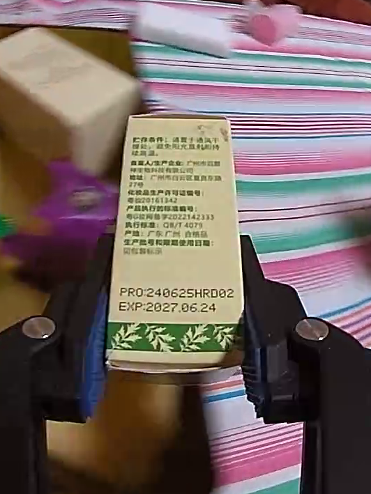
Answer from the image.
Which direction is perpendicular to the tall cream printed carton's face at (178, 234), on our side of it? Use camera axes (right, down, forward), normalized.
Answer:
(0.04, -0.39, -0.92)
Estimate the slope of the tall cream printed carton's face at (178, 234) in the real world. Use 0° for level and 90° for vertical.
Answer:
17 degrees.
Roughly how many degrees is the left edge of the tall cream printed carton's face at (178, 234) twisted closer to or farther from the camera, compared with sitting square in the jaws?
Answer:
0 degrees.
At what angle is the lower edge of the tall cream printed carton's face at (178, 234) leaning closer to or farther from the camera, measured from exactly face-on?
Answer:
25 degrees closer to the camera.
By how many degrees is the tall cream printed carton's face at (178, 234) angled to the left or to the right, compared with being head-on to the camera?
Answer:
2 degrees to the right.
